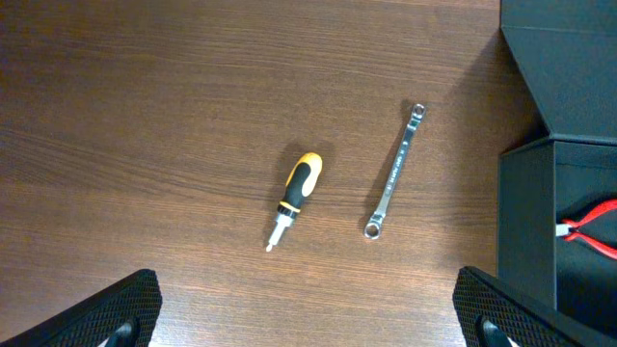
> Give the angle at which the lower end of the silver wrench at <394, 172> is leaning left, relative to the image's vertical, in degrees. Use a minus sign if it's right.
20
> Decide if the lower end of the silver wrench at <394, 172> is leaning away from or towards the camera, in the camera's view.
Towards.
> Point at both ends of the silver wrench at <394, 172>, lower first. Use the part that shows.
<370, 238> and <419, 104>
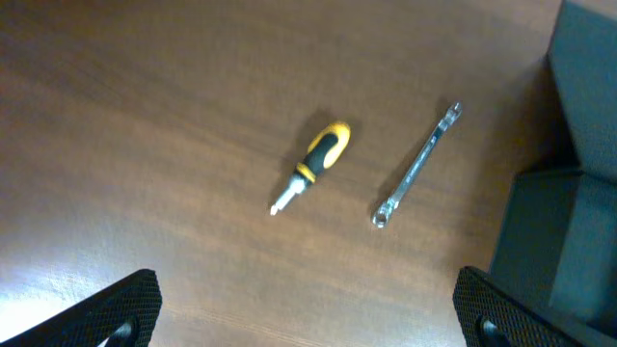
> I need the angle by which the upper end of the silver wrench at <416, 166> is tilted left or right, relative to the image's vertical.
34° right.
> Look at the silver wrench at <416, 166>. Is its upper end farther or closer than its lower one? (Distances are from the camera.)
Farther.
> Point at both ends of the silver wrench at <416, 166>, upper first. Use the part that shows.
<458, 102> and <376, 226>
